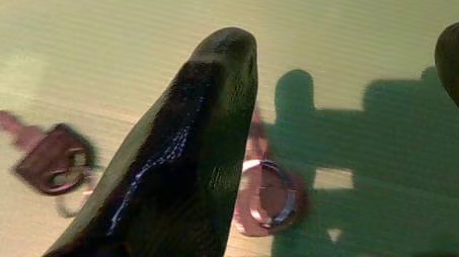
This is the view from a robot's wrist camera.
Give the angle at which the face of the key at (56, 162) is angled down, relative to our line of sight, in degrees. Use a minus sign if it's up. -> -12
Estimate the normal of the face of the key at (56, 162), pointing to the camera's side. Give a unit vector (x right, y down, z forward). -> [0.02, -0.24, -0.97]
